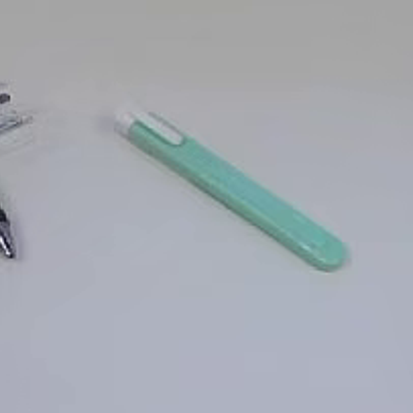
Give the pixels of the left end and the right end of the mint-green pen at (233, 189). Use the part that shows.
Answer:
(119, 111) and (344, 264)
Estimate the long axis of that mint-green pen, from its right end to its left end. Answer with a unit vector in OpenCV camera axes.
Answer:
(-0.75, -0.52, 0.42)
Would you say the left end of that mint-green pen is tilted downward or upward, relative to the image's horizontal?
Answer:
upward
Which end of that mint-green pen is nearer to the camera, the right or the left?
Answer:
the right end
